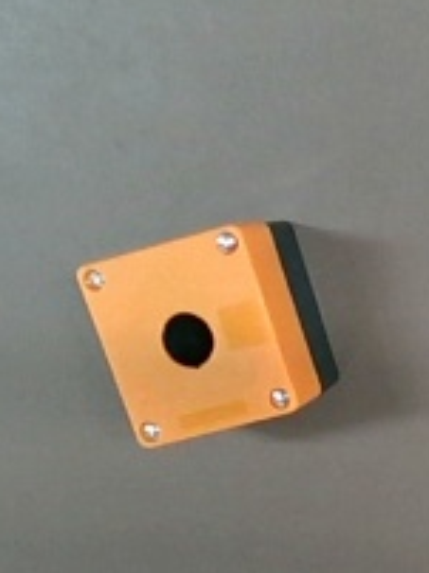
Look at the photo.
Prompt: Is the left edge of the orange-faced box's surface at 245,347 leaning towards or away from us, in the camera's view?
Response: Away

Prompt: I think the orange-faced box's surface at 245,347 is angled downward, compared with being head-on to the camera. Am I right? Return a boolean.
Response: True

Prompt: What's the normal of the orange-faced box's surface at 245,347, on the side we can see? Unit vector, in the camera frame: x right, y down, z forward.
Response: x=-0.35, y=0.11, z=-0.93

